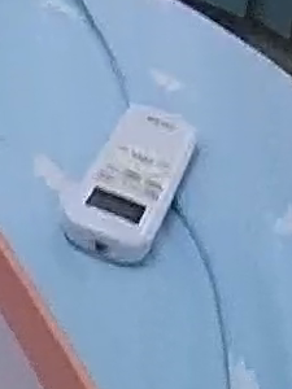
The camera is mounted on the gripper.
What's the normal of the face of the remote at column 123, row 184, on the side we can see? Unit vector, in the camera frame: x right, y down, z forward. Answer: (0.25, -0.85, -0.47)
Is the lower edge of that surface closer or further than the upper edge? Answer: closer
